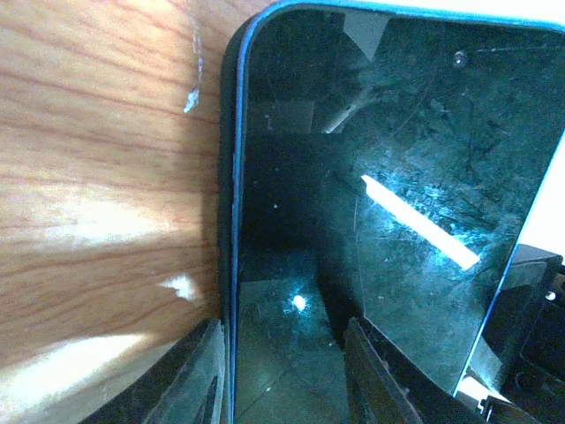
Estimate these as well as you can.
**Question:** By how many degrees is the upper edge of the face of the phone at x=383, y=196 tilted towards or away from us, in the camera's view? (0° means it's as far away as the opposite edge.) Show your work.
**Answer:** Normal (right, down, forward): x=0.31, y=0.36, z=-0.88
Result: 23° towards

